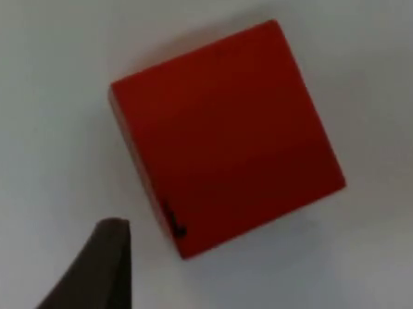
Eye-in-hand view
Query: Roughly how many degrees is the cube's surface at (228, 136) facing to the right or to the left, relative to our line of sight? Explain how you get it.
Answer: Normal (right, down, forward): [0.24, 0.02, -0.97]
Result: to the right by 16°
